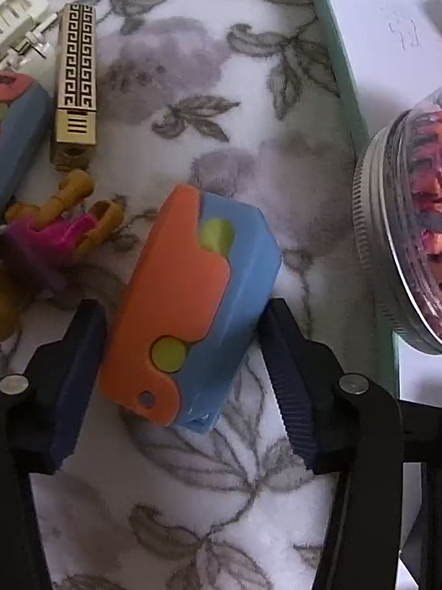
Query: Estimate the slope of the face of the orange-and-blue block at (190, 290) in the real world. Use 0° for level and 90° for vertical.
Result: 1°
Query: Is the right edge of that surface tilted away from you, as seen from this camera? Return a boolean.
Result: false
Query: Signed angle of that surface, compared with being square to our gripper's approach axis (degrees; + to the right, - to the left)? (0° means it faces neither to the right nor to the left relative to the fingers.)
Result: -15
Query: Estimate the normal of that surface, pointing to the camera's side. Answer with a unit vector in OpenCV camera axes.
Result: [-0.11, -0.09, -0.99]
